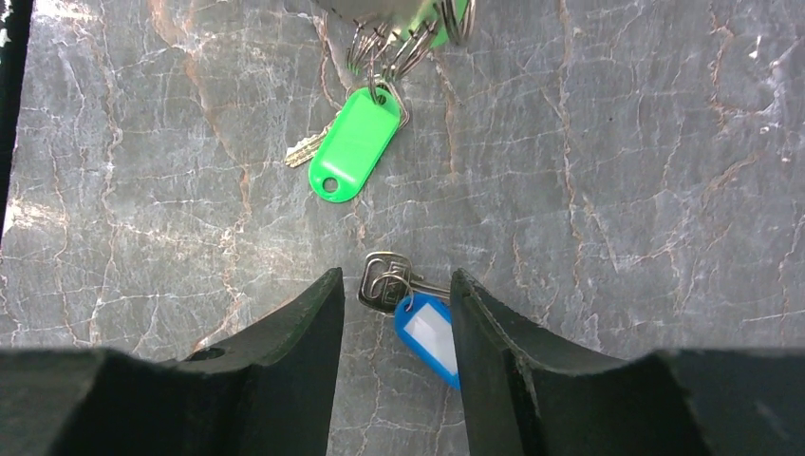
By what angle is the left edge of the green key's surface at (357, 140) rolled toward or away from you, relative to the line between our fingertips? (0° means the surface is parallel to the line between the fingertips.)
Toward me by 3°
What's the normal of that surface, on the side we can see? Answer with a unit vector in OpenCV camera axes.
[0.05, 0.13, -0.99]
